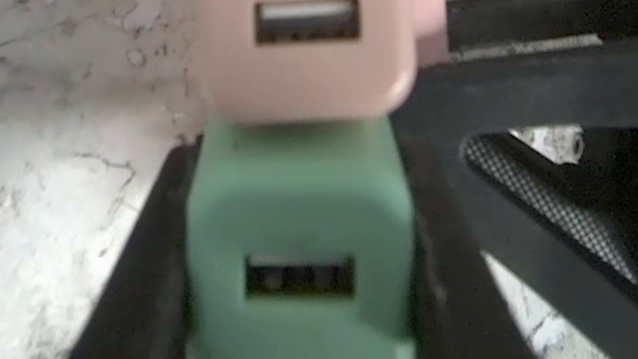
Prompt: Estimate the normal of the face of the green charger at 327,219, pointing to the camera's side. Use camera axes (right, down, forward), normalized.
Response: (0.05, 0.47, -0.88)

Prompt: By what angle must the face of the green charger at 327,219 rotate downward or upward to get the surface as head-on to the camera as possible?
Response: turn it 31 degrees upward

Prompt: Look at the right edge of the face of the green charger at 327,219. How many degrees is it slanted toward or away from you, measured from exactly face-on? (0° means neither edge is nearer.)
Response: 4 degrees away from me

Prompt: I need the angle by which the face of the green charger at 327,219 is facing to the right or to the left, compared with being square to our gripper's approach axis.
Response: 0 degrees

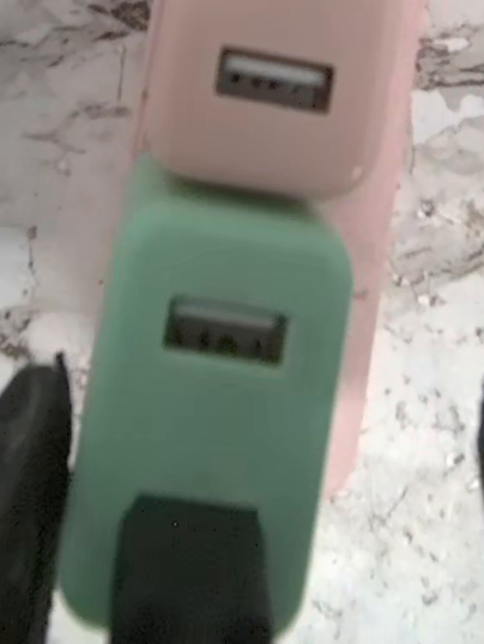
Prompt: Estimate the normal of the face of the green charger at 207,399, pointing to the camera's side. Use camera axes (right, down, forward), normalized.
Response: (0.04, 0.27, -0.96)

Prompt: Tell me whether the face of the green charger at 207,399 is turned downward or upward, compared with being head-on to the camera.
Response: downward

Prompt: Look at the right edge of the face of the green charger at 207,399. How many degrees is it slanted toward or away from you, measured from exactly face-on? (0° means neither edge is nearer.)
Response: 0 degrees

